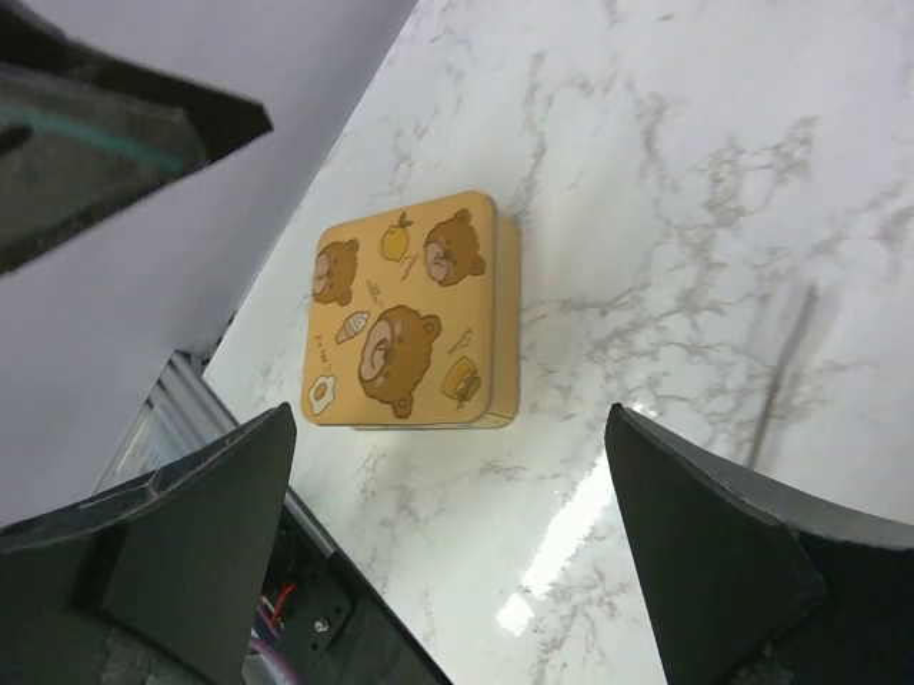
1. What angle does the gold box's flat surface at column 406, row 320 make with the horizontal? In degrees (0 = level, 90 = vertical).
0 degrees.
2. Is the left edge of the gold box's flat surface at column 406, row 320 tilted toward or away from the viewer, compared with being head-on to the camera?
Away.
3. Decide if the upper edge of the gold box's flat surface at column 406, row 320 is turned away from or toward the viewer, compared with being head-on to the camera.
Away.
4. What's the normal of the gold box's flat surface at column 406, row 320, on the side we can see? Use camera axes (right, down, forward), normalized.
(-0.51, -0.22, -0.83)
